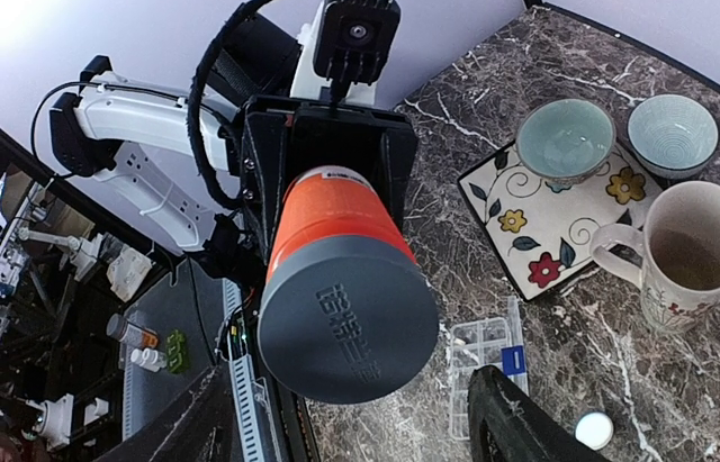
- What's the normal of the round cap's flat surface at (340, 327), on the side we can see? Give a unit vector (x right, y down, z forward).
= [0.10, 0.31, -0.94]
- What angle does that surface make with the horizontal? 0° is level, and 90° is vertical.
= 63 degrees
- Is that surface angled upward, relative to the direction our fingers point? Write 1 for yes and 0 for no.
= 1
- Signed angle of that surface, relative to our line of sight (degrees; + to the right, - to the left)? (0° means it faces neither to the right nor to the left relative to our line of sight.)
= 4
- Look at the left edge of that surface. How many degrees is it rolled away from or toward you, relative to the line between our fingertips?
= toward by 5 degrees
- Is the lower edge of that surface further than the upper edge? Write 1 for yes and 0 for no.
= 1
